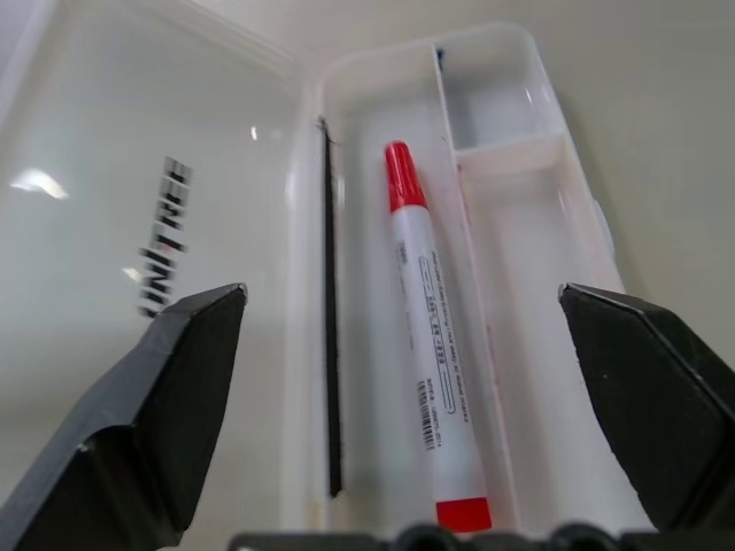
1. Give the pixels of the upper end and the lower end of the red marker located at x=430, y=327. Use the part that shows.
x=396, y=142 and x=466, y=531
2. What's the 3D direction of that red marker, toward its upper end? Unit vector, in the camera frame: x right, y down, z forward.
(-0.12, -0.91, 0.39)
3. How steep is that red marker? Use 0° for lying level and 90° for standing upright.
4 deg
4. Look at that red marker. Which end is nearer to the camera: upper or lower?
lower
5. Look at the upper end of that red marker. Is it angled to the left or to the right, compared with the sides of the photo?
left
